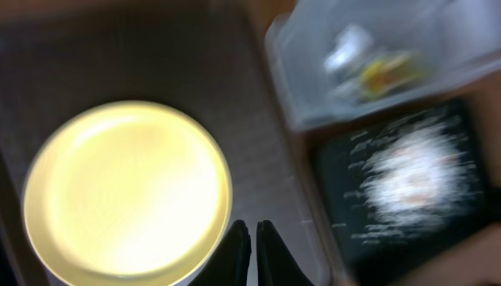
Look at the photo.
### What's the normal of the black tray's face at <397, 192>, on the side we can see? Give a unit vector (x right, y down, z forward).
x=0.28, y=-0.08, z=-0.96

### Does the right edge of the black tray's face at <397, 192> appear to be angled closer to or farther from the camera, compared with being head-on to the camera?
Farther

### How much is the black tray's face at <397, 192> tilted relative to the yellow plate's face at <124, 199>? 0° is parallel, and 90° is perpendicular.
0°

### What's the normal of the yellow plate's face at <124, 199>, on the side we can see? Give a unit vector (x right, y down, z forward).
x=0.28, y=-0.07, z=-0.96

